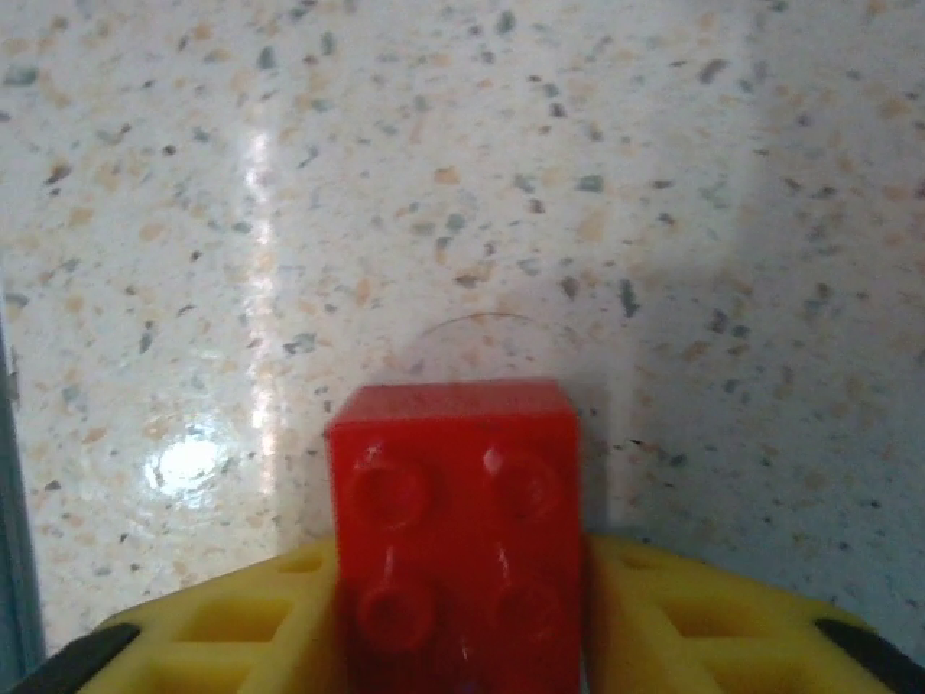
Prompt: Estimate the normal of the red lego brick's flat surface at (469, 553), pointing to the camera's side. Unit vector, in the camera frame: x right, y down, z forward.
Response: x=0.01, y=0.14, z=-0.99

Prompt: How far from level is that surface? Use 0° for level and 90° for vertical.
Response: 2 degrees

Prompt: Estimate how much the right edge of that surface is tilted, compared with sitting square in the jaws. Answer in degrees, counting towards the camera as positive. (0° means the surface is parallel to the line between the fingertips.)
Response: -1

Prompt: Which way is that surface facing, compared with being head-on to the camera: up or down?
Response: Down

